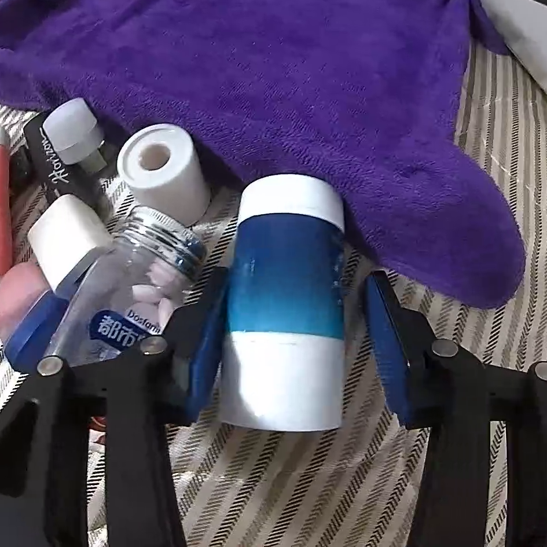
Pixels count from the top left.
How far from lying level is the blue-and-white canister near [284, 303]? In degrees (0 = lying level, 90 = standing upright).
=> 2°
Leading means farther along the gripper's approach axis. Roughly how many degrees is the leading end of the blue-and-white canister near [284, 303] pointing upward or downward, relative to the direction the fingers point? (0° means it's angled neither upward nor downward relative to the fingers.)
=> 47° up
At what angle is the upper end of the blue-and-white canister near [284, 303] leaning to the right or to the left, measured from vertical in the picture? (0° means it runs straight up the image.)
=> 1° right
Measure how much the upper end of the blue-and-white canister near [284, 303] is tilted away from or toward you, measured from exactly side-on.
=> 11° away
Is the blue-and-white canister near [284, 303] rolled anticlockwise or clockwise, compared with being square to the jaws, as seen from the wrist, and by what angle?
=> 0°
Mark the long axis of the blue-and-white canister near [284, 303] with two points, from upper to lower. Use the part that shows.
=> [287, 174] and [283, 431]
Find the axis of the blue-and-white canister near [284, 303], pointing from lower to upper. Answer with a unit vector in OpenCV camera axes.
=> x=0.03, y=-0.97, z=0.26
